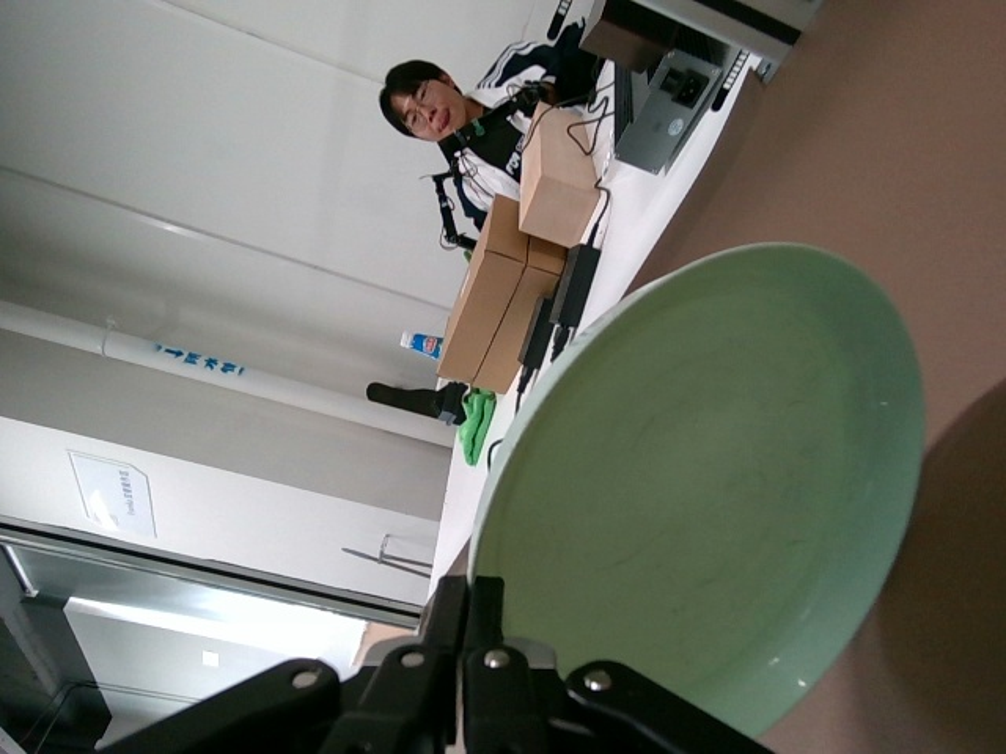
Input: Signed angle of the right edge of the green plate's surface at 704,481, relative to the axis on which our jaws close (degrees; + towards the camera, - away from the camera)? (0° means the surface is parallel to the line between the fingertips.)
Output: -18
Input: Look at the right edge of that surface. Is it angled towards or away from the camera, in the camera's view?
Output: Away from the camera.
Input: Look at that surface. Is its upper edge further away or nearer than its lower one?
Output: Nearer.
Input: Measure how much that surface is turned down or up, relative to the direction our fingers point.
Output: Down by 13°.
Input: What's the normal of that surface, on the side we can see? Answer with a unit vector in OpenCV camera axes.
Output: (0.30, 0.28, -0.91)
